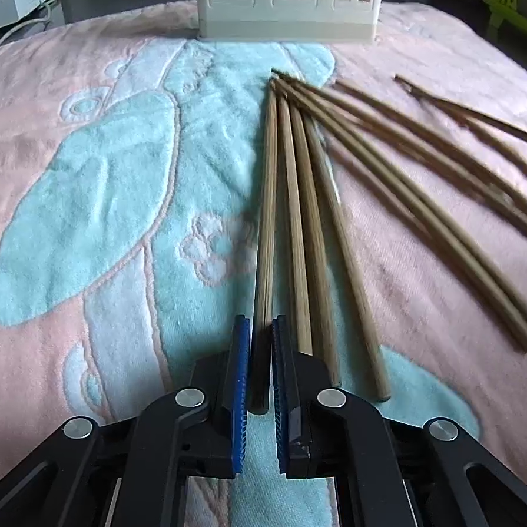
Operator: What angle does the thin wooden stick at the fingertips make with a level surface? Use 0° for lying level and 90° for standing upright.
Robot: 0 deg
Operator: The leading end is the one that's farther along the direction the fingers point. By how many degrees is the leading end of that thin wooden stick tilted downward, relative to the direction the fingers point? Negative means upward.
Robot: -35
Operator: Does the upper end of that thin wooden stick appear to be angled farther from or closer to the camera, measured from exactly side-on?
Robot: Farther
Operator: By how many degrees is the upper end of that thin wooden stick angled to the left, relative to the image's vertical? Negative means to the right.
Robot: -3
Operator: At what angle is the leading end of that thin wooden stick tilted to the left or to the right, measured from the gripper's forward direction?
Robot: 3 deg right
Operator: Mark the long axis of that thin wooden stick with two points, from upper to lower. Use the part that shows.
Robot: (273, 86) and (258, 414)
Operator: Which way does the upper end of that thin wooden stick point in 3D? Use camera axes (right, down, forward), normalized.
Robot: (0.04, -0.82, 0.57)
